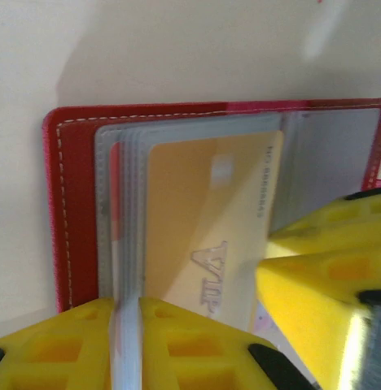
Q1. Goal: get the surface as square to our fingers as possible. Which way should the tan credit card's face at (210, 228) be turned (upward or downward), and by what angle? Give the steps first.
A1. Normal (right, down, forward): x=0.65, y=0.29, z=-0.71
Fingers: x=-0.18, y=-0.43, z=0.88
Result: Turn it 6° down

